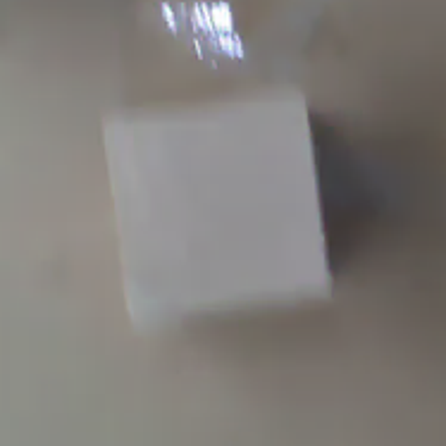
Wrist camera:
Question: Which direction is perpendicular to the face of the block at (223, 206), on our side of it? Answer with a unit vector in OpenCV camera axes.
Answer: [-0.06, -0.01, -1.00]

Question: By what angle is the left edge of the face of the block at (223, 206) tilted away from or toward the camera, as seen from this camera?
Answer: Away by 4°

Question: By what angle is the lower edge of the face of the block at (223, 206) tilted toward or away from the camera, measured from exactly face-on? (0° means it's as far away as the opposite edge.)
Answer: Toward by 2°

